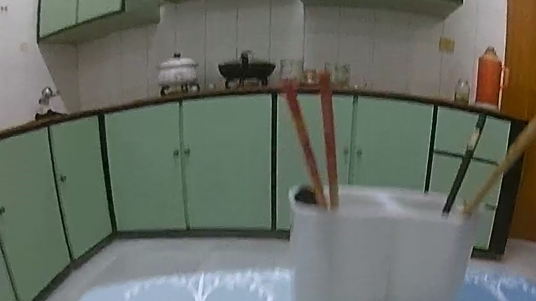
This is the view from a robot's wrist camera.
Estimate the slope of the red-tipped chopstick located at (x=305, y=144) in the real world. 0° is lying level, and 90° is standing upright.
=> 61 degrees
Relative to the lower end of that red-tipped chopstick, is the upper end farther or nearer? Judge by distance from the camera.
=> Nearer
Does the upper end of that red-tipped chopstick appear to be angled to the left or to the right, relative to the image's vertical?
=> To the left
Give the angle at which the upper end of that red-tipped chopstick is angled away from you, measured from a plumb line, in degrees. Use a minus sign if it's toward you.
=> -25
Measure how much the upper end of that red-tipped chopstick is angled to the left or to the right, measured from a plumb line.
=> 16 degrees to the left
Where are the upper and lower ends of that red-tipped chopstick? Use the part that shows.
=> (x=286, y=80) and (x=323, y=209)
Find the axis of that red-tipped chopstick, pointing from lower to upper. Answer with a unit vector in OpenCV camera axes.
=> [-0.29, -0.82, -0.49]
